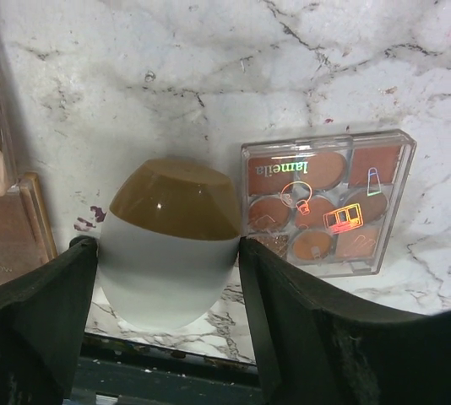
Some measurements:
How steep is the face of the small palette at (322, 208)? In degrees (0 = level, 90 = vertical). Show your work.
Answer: Normal (right, down, forward): [0.03, 0.53, -0.85]
Up: [0.09, 0.55, -0.83]
Result: 4 degrees
